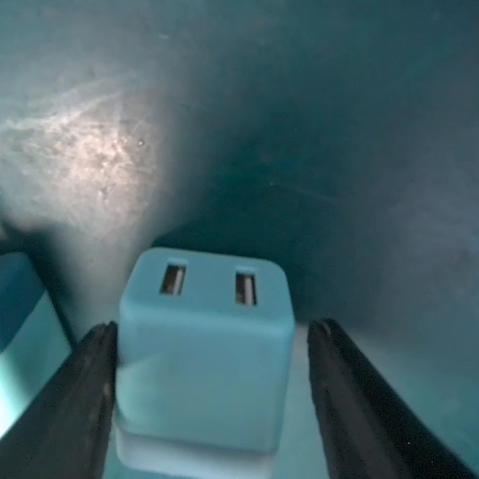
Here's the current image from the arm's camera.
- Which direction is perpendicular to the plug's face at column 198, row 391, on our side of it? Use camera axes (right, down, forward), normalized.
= x=0.04, y=0.37, z=-0.93
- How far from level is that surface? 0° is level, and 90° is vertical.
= 8 deg
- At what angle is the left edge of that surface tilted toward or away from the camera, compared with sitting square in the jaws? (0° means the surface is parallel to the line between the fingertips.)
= 3 deg away
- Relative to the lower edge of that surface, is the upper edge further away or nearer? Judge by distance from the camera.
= nearer
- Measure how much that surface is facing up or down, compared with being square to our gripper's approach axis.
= 17 deg up
